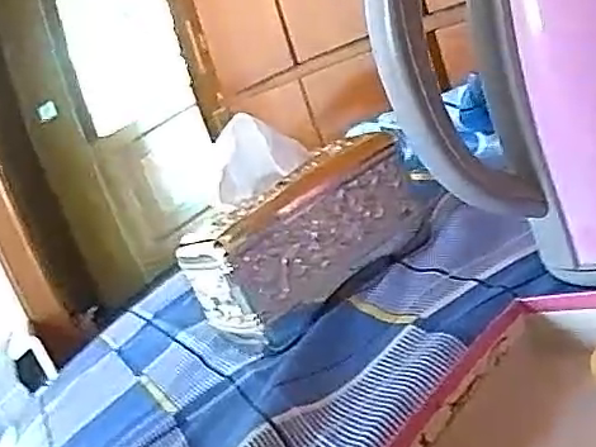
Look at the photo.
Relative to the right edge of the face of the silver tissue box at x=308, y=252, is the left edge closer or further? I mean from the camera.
closer
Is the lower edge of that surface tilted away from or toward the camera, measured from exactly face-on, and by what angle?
1 deg toward the camera
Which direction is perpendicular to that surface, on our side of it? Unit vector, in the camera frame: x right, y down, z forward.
x=0.41, y=-0.04, z=-0.91
